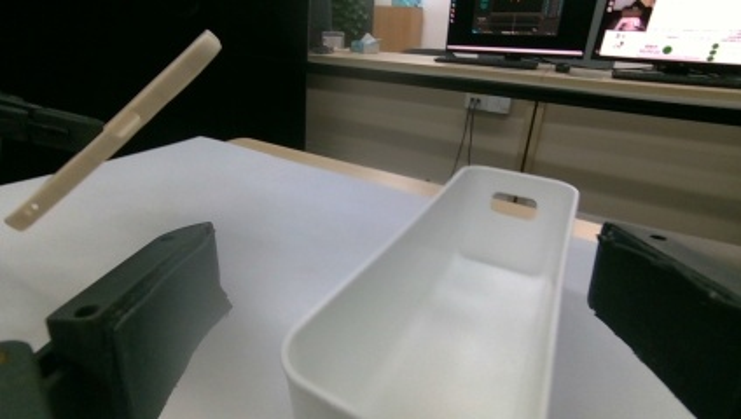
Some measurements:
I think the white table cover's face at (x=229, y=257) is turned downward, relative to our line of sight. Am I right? No
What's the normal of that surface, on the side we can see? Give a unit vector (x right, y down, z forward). (0.03, -0.89, -0.45)
